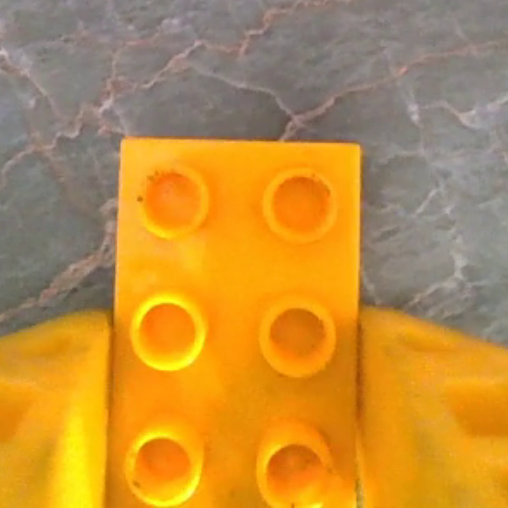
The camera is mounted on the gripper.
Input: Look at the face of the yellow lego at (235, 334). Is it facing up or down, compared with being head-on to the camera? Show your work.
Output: Normal (right, down, forward): (0.00, 0.14, -0.99)
Result: down
